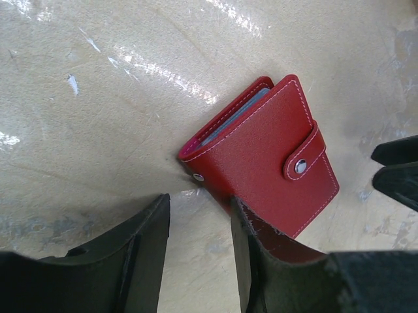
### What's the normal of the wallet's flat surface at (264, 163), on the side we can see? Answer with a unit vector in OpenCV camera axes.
[0.41, 0.29, -0.86]

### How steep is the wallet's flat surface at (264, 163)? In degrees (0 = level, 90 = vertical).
1 degree

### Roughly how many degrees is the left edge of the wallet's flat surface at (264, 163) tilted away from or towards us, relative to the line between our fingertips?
24 degrees towards us

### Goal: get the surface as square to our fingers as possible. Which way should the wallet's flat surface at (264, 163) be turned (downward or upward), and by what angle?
turn it 29 degrees downward

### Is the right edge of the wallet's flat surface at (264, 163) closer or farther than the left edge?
farther

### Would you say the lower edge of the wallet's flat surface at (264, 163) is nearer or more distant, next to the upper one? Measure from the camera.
more distant

